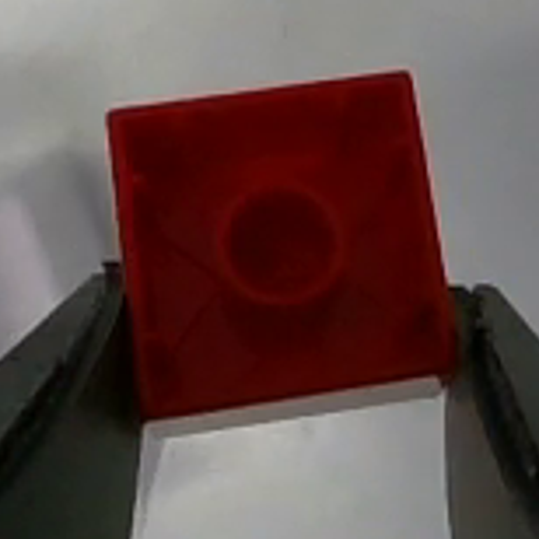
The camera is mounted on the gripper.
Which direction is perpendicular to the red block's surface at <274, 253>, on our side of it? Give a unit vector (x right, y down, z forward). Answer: [-0.01, -0.14, -0.99]
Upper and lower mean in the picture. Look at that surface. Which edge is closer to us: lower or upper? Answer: Lower
